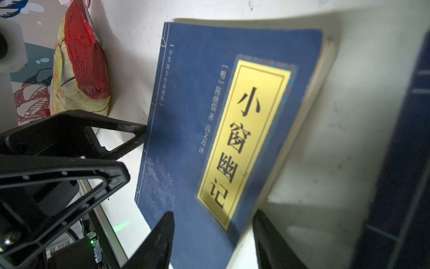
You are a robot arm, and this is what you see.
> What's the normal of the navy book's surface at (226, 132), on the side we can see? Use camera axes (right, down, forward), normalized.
x=-0.64, y=0.07, z=-0.76
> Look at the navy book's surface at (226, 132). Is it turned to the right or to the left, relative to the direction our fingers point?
To the left
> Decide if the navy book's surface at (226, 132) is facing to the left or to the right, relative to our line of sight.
To the left
